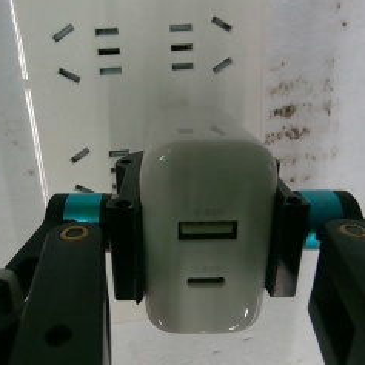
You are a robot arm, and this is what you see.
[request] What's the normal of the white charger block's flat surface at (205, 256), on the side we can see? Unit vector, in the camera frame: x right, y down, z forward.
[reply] [0.10, 0.31, -0.95]
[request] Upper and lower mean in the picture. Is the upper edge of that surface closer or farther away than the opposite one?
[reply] Closer.
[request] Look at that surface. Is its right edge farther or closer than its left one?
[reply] Farther.
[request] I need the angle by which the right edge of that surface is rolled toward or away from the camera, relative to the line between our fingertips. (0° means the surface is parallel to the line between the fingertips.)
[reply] 2° away from the camera.
